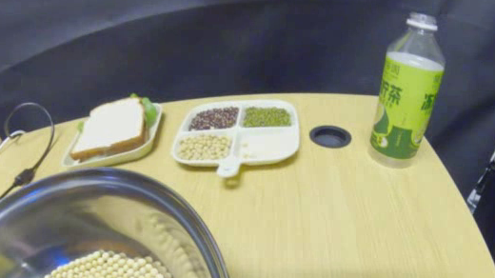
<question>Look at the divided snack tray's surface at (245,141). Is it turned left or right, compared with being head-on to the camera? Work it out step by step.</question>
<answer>Normal (right, down, forward): [-0.09, -0.82, -0.56]
Result: Left</answer>
